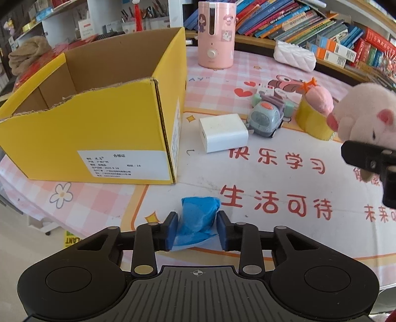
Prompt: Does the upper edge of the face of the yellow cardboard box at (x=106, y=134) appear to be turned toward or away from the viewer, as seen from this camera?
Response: Toward.

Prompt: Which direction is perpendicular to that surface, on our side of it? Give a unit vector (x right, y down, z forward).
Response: [-0.01, 0.77, -0.63]

